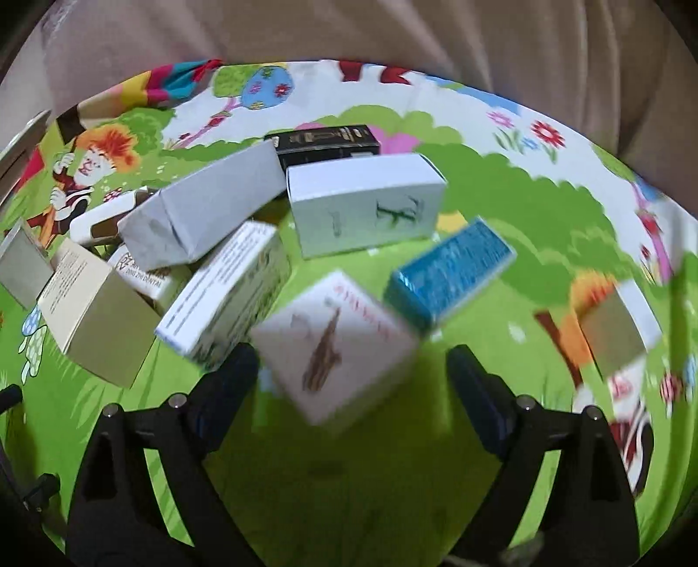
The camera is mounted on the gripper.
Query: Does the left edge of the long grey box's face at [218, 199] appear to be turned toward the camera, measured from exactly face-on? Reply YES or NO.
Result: YES
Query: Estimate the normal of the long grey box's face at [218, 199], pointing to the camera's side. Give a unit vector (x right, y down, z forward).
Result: x=0.92, y=-0.01, z=-0.40
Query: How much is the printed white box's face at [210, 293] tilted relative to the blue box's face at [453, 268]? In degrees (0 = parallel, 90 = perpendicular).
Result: 12°
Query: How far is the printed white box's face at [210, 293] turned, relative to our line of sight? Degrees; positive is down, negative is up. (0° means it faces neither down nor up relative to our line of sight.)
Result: -39
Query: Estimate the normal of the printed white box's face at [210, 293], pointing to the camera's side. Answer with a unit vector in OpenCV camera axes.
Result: x=-0.02, y=-0.60, z=-0.80
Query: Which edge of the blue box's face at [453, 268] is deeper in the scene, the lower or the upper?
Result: the upper edge
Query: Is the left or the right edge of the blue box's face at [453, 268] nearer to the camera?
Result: the left edge
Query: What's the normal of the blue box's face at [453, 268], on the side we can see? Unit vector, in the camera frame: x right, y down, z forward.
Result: x=0.09, y=-0.46, z=-0.88
